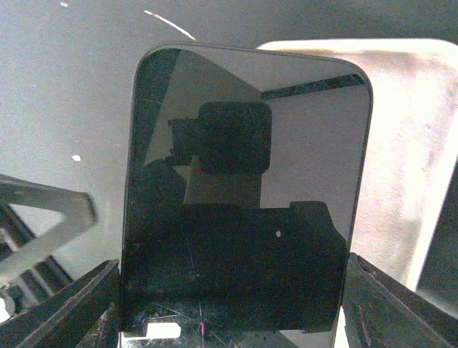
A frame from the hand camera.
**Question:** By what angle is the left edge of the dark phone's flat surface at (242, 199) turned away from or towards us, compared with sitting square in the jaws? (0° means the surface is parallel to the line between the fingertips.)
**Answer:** 5 deg towards.

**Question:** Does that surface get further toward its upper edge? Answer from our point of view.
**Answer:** No.

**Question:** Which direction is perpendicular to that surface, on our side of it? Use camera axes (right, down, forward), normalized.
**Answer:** (0.08, 0.09, -0.99)

